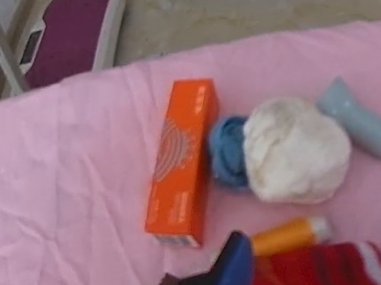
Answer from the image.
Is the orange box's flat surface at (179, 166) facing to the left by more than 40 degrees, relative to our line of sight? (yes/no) No
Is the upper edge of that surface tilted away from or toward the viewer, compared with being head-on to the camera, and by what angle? Away by 29 degrees
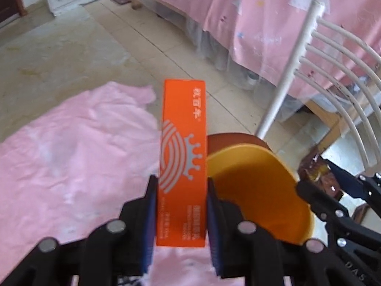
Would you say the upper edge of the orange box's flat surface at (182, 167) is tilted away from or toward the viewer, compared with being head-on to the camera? Away
